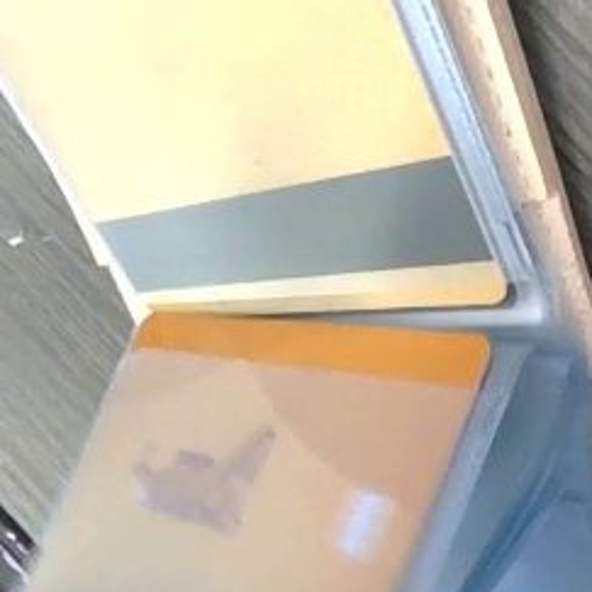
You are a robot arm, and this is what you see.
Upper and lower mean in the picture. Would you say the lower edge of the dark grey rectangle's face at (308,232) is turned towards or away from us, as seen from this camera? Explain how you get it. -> Normal (right, down, forward): (-0.69, 0.44, -0.57)
Result: away from us
